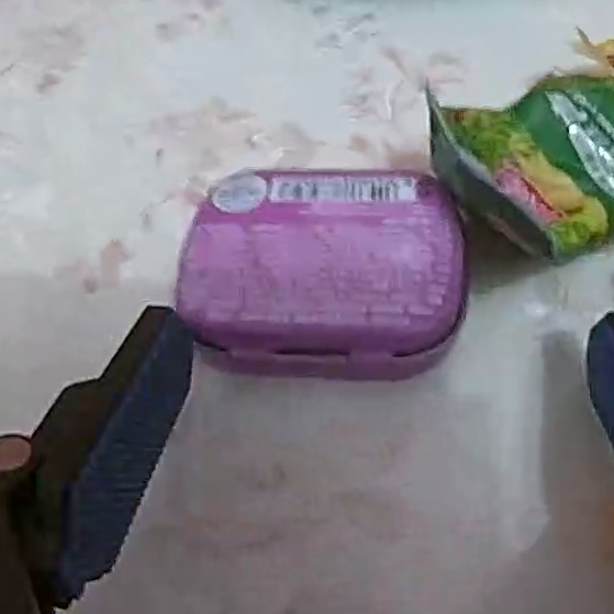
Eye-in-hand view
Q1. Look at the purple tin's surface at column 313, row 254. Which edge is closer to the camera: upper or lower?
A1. the lower edge

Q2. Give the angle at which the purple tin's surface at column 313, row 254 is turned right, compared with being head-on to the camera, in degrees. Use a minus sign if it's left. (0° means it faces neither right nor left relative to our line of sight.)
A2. -12

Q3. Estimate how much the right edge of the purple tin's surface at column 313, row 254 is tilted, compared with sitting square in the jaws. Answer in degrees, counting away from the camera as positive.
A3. -6

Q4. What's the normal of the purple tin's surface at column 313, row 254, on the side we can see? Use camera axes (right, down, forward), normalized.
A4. (-0.17, -0.55, -0.82)

